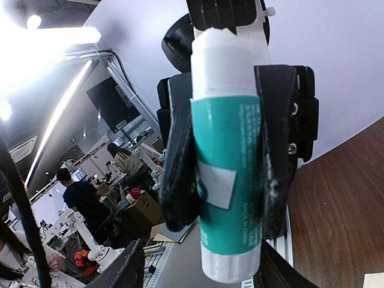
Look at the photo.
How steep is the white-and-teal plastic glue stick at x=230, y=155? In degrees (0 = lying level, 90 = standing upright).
55°
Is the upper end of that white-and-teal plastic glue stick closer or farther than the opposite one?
Closer
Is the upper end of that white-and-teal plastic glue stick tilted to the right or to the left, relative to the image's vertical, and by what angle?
To the left by 3°
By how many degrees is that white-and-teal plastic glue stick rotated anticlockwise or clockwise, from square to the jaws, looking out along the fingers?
Anticlockwise by 3°
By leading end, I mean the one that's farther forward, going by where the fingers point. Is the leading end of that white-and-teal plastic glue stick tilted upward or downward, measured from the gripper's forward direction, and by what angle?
Upward by 70°
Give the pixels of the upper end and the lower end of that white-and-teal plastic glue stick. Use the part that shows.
x=219, y=27 and x=231, y=282
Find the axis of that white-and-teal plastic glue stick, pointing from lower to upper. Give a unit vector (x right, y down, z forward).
(-0.07, -0.99, -0.07)
